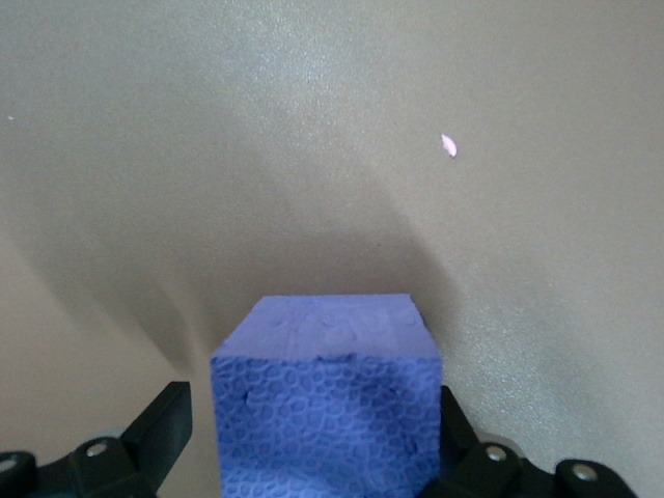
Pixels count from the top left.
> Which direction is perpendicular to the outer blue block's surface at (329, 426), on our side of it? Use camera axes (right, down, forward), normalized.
(-0.07, 0.14, -0.99)
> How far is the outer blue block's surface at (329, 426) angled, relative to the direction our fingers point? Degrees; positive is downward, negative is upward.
3
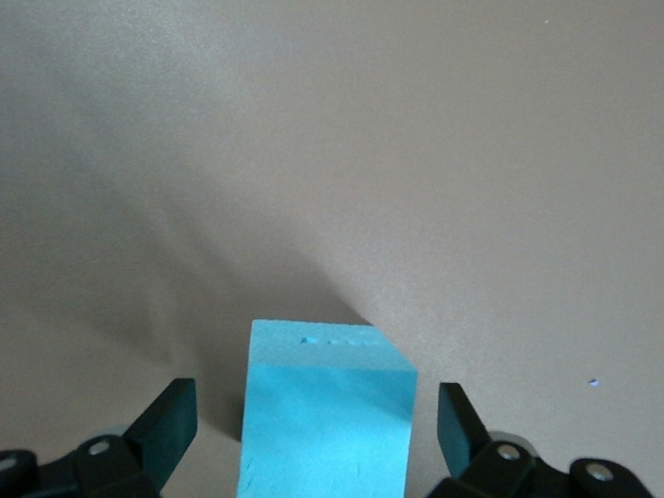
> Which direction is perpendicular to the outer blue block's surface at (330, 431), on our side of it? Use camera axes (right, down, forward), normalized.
(0.13, 0.06, -0.99)
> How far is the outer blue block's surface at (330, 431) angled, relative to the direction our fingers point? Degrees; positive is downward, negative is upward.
-2
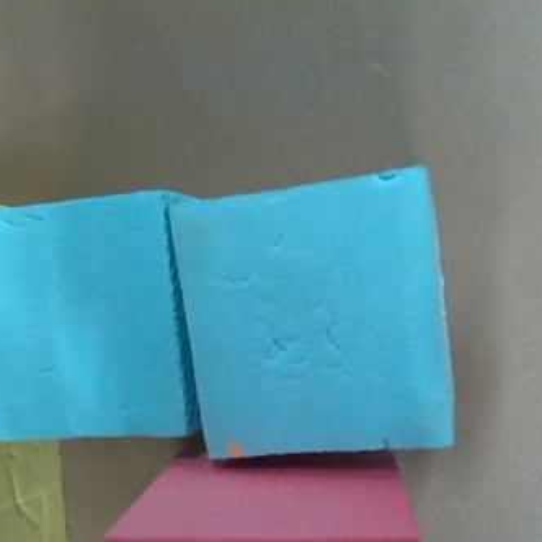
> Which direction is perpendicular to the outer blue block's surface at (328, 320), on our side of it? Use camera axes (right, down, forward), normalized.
(-0.27, 0.01, -0.96)
